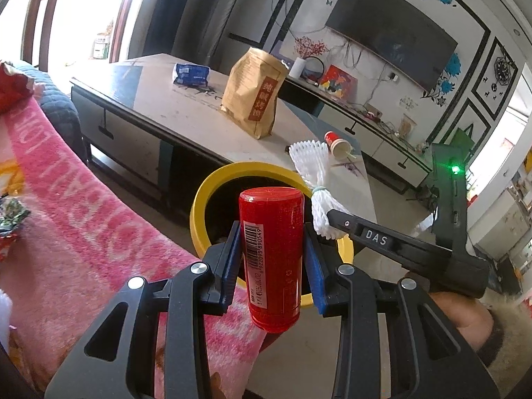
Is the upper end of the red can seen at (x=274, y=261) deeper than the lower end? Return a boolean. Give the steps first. Ends: upper (x=272, y=187); lower (x=275, y=334)
Axis, lower to upper (right, down, forward): [-0.03, -0.99, -0.16]
Result: false
